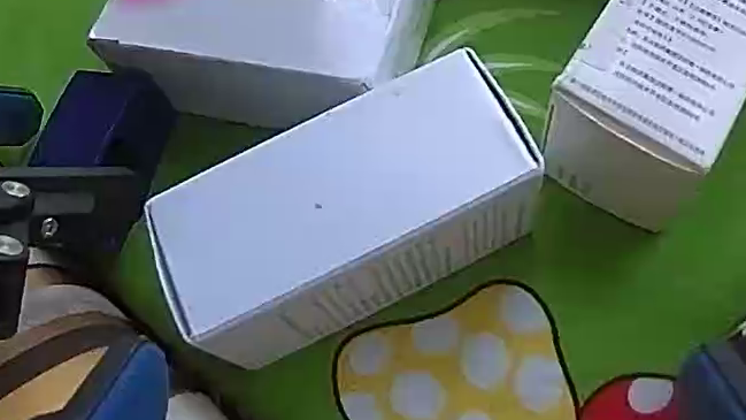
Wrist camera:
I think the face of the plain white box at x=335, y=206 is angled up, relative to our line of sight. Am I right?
yes
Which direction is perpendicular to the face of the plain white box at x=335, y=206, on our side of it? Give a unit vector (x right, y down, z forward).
(-0.15, -0.34, -0.93)
